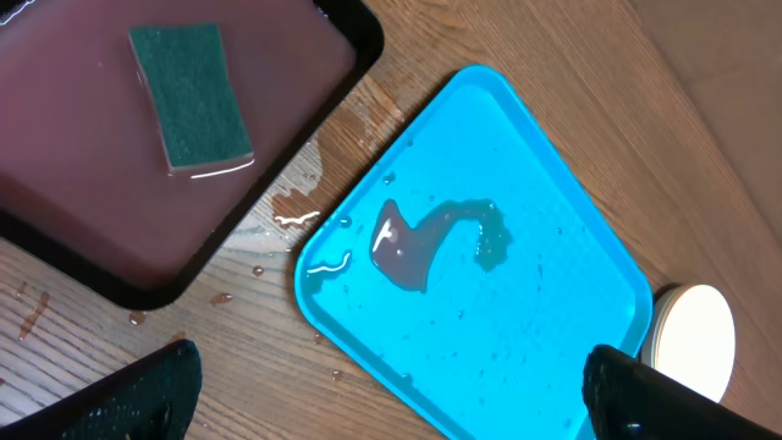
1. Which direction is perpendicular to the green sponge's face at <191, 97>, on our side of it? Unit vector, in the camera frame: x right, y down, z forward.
[0.45, 0.00, -0.89]
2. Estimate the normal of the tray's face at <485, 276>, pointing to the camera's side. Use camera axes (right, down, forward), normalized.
[0.46, -0.02, -0.89]
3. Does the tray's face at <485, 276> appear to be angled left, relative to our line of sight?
No
